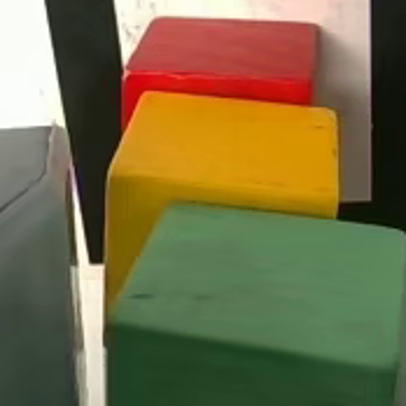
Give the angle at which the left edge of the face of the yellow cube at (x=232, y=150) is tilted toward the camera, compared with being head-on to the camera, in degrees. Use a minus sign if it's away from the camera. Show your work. Normal (right, down, forward): [0.02, -0.86, -0.51]
Result: 4
